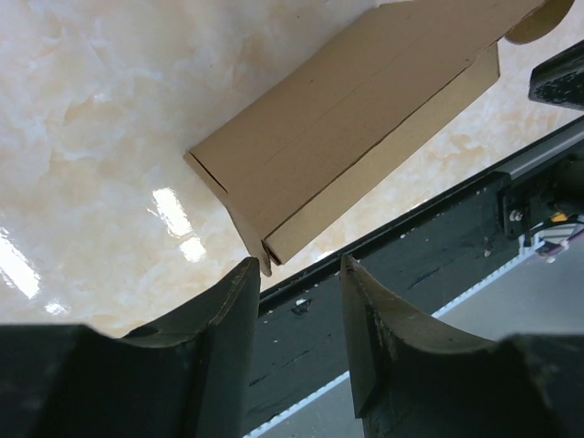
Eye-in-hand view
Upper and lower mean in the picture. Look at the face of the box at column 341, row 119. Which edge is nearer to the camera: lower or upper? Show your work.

Normal (right, down, forward): (-0.48, -0.65, -0.58)
Result: The lower edge

